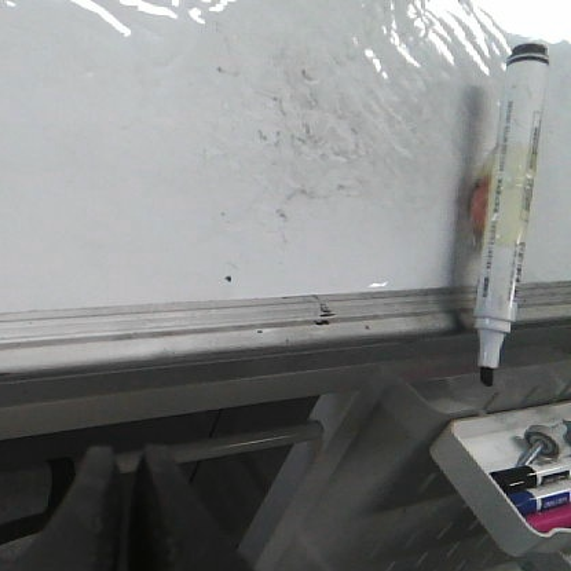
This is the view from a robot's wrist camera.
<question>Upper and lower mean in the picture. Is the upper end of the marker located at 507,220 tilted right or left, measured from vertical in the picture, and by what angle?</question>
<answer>7 degrees right</answer>
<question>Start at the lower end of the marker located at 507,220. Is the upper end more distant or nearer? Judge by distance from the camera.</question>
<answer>more distant</answer>
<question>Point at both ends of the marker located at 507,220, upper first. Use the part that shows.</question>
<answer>530,43 and 486,385</answer>
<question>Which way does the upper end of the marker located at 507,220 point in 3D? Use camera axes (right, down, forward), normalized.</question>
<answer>(0.15, -0.98, 0.16)</answer>
